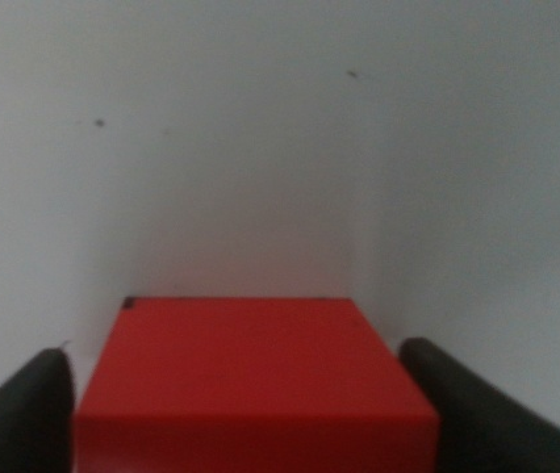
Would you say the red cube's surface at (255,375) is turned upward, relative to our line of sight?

yes

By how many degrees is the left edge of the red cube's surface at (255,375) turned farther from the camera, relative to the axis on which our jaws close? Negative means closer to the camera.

-5

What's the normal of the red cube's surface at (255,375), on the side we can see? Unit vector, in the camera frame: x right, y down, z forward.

[0.06, -0.97, -0.24]

